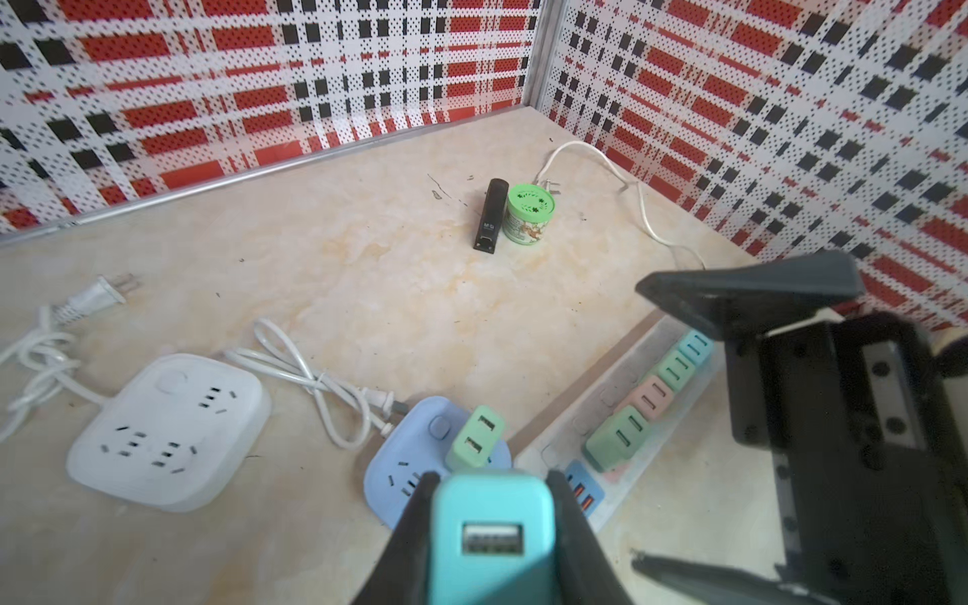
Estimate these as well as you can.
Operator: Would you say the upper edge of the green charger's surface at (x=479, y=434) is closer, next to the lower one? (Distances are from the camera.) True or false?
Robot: False
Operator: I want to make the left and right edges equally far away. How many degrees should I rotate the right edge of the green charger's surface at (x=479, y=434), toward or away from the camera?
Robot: Turn it 13° toward the camera
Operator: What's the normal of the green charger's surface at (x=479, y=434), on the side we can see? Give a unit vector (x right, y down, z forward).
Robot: [0.23, -0.60, -0.77]
